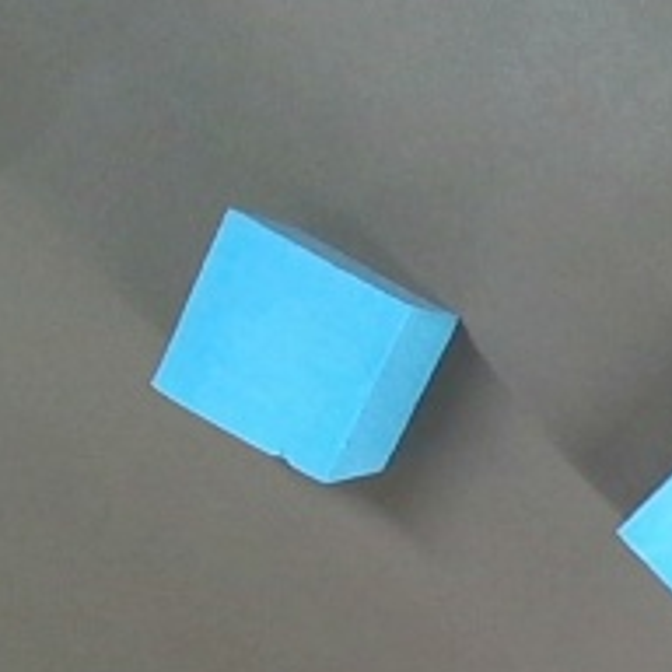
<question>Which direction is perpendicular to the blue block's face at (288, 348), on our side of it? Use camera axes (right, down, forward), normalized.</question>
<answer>[-0.30, -0.01, -0.95]</answer>
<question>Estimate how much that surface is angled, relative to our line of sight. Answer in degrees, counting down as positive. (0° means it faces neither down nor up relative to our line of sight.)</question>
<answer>0</answer>
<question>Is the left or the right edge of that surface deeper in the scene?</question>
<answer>Left</answer>
